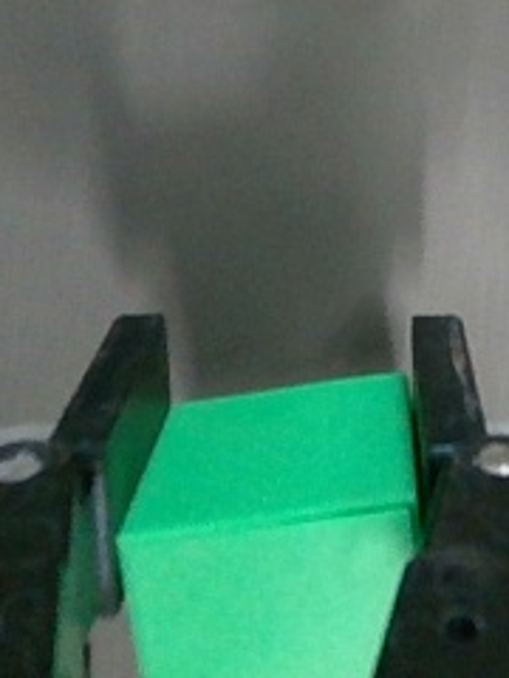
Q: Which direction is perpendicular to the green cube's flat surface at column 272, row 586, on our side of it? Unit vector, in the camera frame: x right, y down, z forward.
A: x=-0.09, y=0.36, z=-0.93
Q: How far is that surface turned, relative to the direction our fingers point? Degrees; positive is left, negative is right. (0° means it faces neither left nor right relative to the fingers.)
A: 0
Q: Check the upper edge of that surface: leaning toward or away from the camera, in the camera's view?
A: toward the camera
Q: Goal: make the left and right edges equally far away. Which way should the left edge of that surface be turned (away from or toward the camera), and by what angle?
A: turn it toward the camera by 5 degrees
